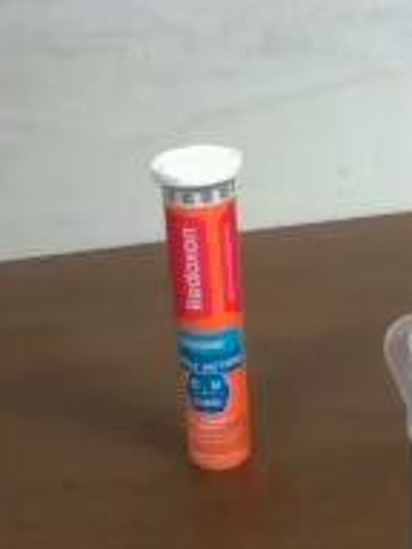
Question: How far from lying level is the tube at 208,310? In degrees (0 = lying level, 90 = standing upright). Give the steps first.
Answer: Ends: lower 223,470; upper 193,146
Axis, upper to lower (right, down, forward): [0.08, 0.87, 0.48]
Up: [-0.08, -0.90, -0.43]
Result: 87°

